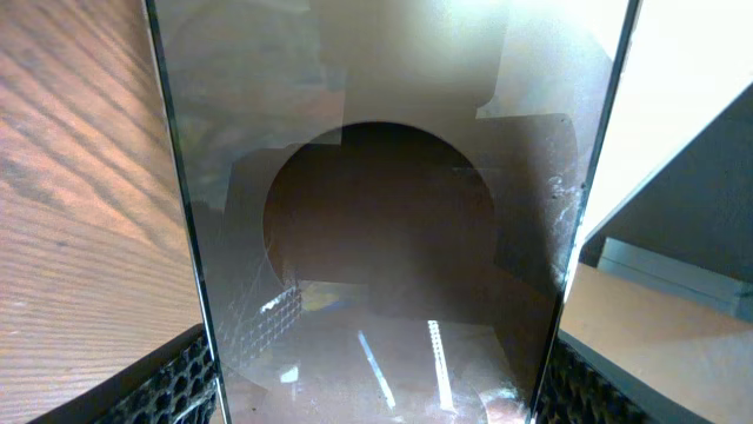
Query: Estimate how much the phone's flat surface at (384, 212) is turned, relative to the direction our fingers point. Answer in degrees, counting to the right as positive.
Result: -1
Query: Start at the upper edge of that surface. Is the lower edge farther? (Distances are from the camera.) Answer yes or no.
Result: Yes.
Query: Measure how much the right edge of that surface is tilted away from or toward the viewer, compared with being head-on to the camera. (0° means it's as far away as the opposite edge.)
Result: 1° toward.
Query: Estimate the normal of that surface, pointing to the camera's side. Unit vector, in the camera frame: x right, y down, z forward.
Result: [-0.03, 0.36, -0.93]
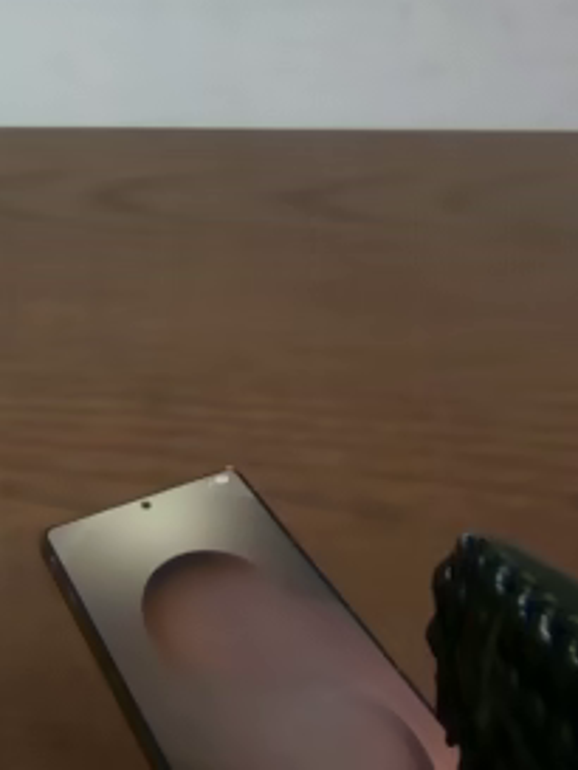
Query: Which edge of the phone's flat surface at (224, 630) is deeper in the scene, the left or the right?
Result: Right.
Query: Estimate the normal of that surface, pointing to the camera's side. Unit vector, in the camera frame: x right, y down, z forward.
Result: [0.15, -0.77, -0.63]
